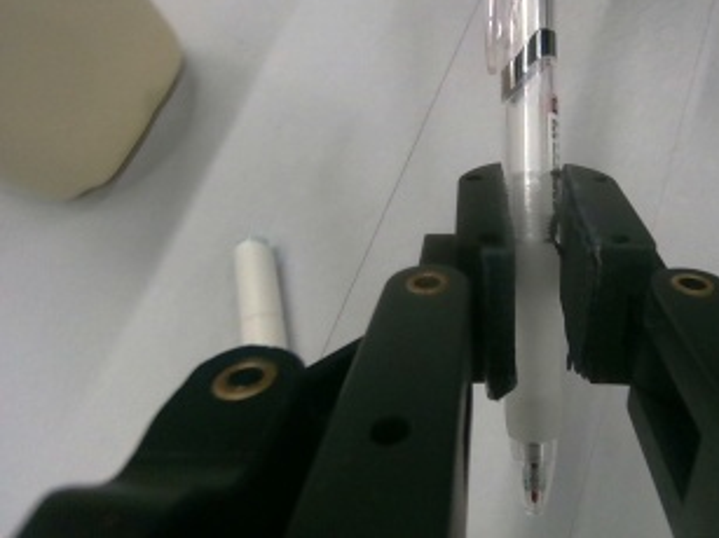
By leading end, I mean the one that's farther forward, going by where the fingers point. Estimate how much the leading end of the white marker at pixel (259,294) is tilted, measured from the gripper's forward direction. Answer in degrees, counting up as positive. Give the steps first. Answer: Ends: upper (252,237); lower (266,351)
Axis, lower to upper (right, down, forward): (-0.16, -0.94, 0.30)
Fingers: (0.25, -0.32, 0.91)
Result: 57
